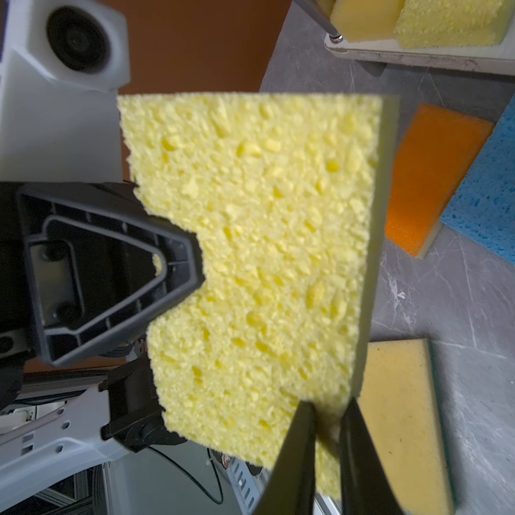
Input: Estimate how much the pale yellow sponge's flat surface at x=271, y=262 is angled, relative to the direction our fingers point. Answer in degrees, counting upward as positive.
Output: 11
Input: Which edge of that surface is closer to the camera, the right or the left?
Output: the right edge
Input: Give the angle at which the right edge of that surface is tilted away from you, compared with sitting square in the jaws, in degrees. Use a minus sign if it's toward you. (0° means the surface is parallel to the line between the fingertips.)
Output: -21
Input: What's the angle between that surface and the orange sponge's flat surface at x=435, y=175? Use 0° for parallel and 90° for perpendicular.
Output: 31 deg
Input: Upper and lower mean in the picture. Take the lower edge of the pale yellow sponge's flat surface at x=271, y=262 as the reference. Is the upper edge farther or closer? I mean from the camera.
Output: closer
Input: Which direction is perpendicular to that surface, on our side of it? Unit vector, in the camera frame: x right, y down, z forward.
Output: x=-0.55, y=0.30, z=-0.78
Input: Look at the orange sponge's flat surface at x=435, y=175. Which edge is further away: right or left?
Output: the left edge
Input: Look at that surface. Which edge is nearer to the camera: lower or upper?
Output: the lower edge
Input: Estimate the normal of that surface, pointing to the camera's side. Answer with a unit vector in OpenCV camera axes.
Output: x=-0.81, y=-0.12, z=-0.58
